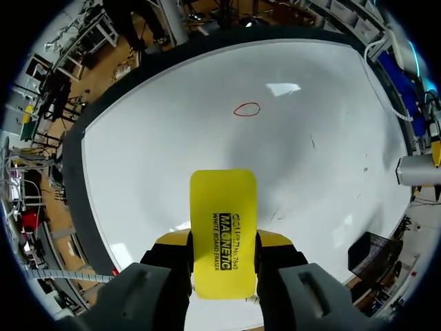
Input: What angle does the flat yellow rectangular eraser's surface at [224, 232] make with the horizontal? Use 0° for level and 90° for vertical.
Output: 11°
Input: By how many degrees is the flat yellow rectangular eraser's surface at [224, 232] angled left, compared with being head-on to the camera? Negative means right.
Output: -2
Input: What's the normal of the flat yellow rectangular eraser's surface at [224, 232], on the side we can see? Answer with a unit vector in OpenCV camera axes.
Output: [0.02, -0.25, -0.97]
